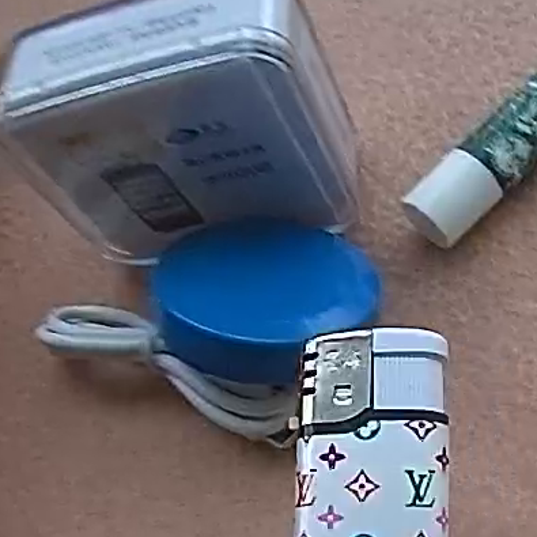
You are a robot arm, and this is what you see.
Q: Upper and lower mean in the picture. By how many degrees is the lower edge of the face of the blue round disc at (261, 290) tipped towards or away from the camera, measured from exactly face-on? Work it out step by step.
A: Normal (right, down, forward): x=0.06, y=-0.83, z=-0.56
Result: 54° towards
